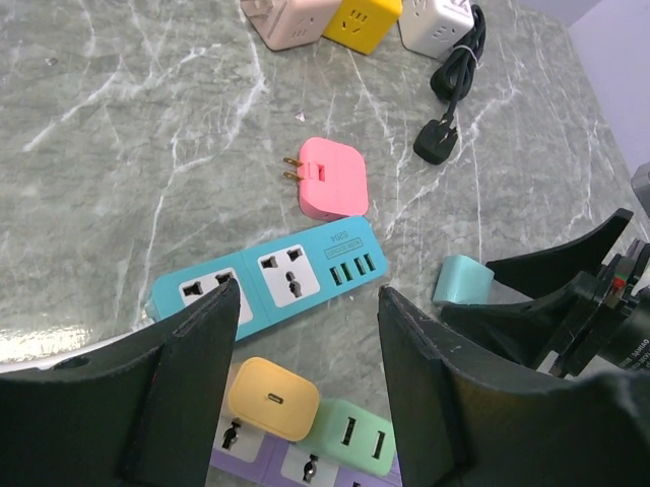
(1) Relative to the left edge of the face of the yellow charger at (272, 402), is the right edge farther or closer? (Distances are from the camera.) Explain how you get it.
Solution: Normal (right, down, forward): x=0.46, y=-0.32, z=-0.83
Result: Farther
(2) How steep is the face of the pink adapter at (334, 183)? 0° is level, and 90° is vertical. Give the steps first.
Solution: Normal (right, down, forward): x=0.45, y=-0.33, z=-0.83
Up: x=0.47, y=-0.32, z=-0.82
Result: 1°
